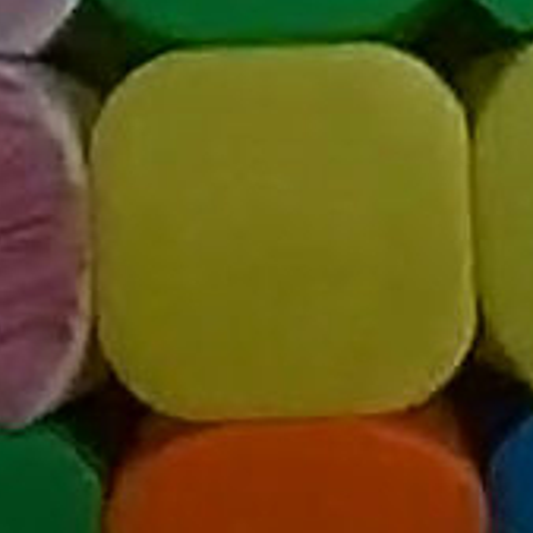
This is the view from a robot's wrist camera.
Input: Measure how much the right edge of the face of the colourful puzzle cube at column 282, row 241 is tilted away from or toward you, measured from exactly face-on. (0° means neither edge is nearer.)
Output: 1 degree toward me
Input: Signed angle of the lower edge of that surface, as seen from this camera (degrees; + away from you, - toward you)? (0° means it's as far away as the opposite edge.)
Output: 4
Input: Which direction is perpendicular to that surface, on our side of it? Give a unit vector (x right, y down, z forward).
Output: [-0.03, 0.08, -1.00]
